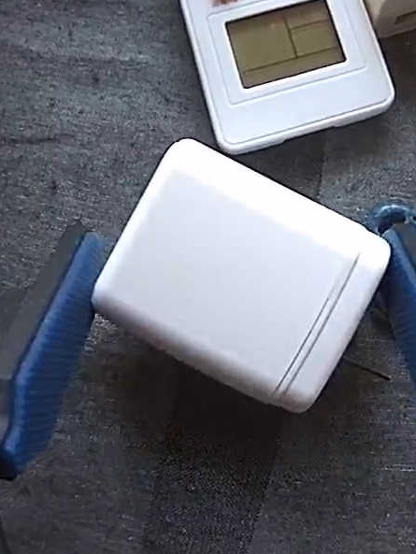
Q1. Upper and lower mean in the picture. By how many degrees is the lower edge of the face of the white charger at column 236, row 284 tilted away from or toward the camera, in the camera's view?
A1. Away from the camera by 2°

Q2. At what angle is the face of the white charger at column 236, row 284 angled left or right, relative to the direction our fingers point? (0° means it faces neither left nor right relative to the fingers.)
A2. Left by 3°

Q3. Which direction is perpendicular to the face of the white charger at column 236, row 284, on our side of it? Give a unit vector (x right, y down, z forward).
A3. [-0.11, 0.02, -0.99]

